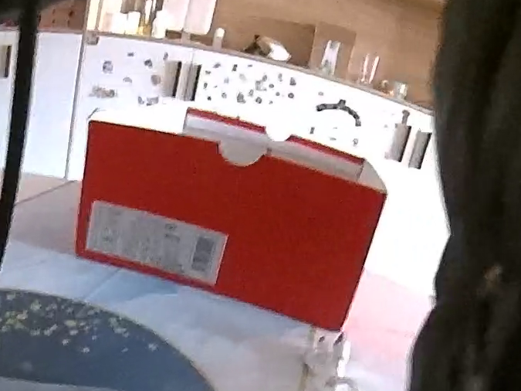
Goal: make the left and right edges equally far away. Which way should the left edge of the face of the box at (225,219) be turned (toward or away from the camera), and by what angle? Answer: Turn it 9° toward the camera.
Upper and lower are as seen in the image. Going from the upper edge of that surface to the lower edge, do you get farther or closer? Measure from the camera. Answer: Farther.
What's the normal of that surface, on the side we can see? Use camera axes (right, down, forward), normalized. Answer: (-0.10, 0.16, -0.98)
